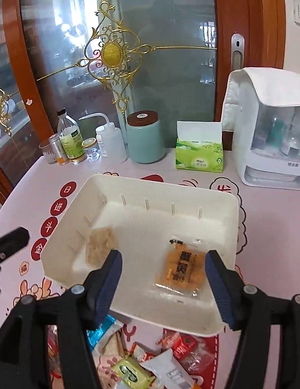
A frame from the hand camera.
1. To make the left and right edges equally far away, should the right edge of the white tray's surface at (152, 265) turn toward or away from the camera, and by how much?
turn it 8 deg away from the camera
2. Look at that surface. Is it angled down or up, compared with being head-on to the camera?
up
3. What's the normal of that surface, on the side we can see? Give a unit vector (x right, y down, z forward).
x=-0.13, y=-0.69, z=-0.71
